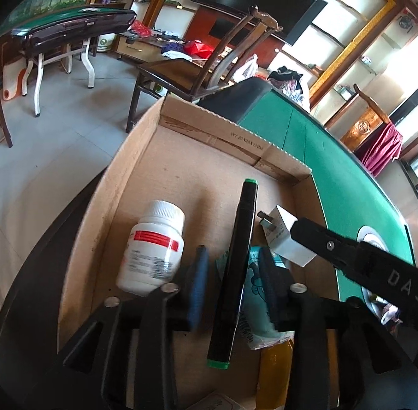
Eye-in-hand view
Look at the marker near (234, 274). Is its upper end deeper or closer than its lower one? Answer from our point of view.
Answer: deeper
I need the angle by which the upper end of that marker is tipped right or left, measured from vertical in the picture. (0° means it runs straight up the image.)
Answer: right by 11 deg
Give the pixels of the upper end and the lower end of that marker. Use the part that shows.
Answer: (251, 178) and (216, 368)
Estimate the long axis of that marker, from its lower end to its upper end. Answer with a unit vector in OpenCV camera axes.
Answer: x=0.25, y=-0.76, z=0.60
